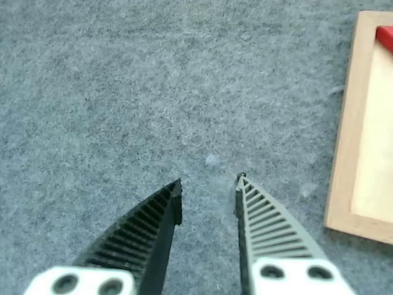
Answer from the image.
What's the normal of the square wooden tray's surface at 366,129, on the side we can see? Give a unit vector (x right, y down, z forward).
[-0.24, -0.24, -0.94]
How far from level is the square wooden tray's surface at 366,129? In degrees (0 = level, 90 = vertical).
1 deg
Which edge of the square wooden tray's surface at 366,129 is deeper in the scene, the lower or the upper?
upper
